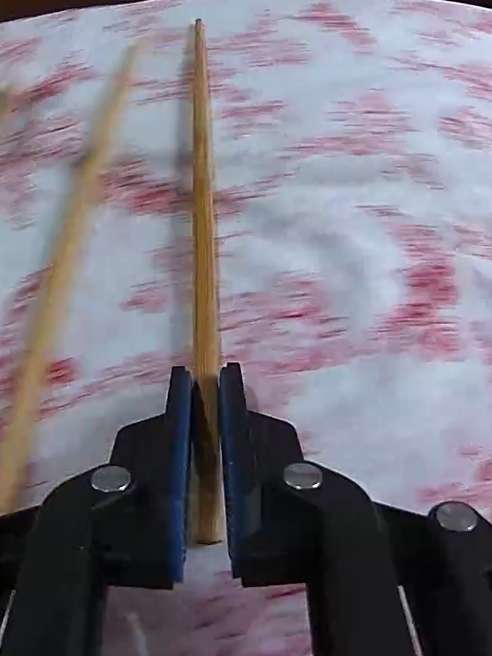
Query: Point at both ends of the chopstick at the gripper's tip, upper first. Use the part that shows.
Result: (199, 19) and (211, 543)
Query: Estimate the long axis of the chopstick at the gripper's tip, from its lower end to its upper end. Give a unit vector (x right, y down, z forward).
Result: [-0.07, -0.85, 0.53]
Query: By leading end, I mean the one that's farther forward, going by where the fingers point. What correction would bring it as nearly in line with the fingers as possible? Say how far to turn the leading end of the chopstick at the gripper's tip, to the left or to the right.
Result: turn it right by 1 degree
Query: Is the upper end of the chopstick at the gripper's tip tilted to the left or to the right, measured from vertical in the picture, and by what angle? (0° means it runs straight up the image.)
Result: left by 1 degree
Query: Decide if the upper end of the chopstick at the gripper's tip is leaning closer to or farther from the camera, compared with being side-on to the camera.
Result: farther
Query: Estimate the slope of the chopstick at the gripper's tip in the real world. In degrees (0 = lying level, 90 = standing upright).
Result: 1 degree
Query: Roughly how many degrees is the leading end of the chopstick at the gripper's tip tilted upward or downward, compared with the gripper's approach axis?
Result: up by 35 degrees
